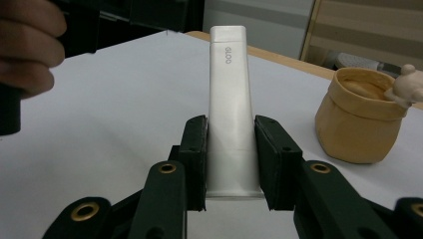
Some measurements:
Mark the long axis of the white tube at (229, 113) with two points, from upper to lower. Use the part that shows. (225, 26) and (233, 198)
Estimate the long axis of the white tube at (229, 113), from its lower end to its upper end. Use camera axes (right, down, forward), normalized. (-0.01, -0.92, 0.39)
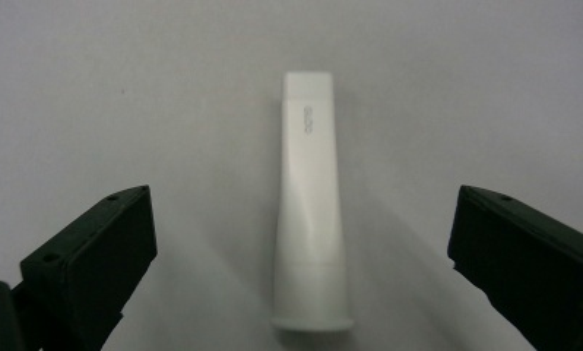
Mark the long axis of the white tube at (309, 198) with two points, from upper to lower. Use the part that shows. (309, 71) and (309, 331)
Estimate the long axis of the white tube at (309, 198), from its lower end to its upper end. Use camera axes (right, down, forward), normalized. (0.01, -0.97, 0.26)
